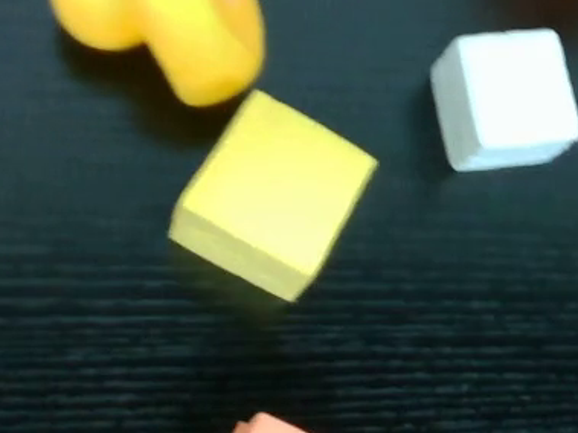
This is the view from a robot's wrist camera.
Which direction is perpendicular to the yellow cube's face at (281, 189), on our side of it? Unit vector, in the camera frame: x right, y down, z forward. (0.16, -0.29, -0.94)
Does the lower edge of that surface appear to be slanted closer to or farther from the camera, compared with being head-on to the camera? closer
